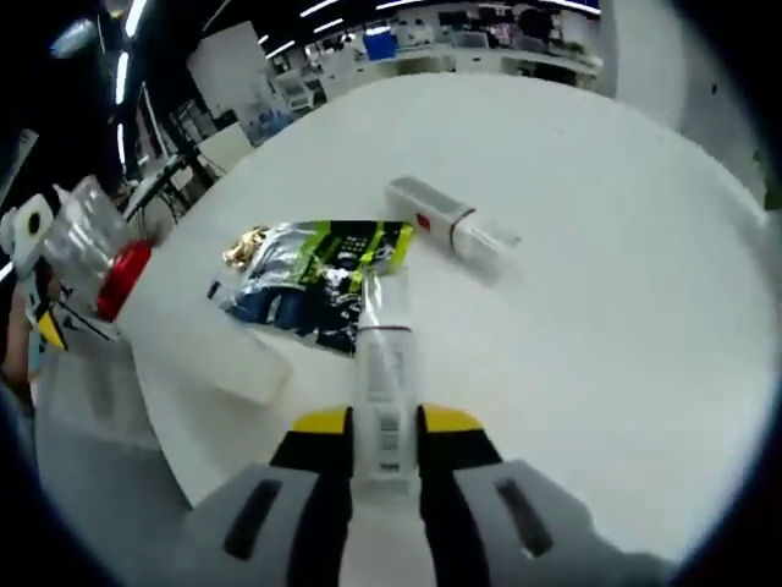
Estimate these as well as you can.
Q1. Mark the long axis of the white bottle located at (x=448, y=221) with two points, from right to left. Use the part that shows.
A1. (x=506, y=261) and (x=387, y=184)

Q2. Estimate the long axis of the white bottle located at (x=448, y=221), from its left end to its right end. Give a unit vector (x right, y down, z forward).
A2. [0.58, 0.61, -0.54]

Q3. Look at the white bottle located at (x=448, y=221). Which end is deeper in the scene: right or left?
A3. Left

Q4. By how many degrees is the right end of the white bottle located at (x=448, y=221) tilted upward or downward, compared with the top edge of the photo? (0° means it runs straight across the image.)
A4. 33° down

